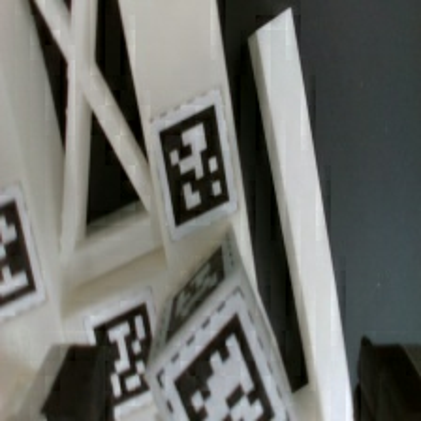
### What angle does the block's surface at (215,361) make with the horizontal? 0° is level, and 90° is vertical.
2°

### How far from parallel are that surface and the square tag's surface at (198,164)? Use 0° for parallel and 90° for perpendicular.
2°

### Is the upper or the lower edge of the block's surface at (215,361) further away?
The lower edge

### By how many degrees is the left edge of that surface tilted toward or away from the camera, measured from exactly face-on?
3° toward the camera

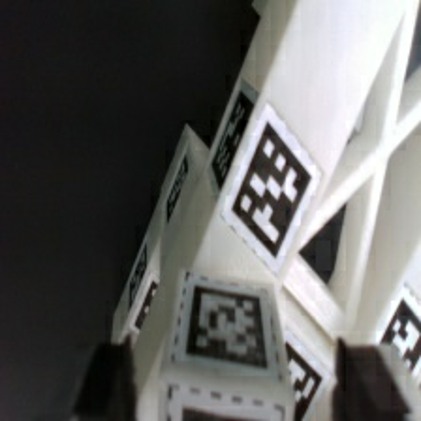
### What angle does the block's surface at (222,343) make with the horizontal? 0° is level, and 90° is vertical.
89°

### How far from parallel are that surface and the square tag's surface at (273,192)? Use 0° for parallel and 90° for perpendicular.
90°

